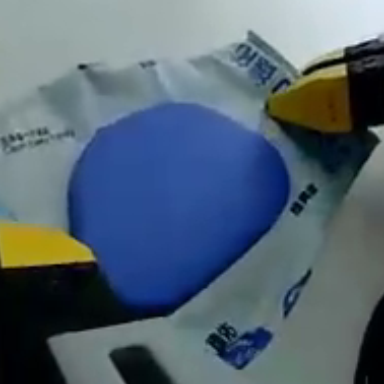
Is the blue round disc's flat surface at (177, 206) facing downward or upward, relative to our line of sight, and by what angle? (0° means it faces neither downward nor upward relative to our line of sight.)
28° upward

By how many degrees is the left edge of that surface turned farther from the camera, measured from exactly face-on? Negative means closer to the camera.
-32

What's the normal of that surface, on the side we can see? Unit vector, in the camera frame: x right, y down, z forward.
(0.50, -0.45, -0.74)

